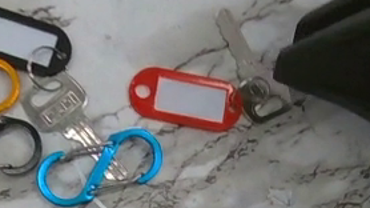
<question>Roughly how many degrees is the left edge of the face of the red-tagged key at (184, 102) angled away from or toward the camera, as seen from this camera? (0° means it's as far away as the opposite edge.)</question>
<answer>Toward by 13 degrees</answer>
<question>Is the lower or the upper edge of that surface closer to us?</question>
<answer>Lower</answer>
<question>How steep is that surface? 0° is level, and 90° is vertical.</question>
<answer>3 degrees</answer>
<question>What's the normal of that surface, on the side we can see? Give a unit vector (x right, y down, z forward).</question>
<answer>(0.22, -0.31, -0.93)</answer>
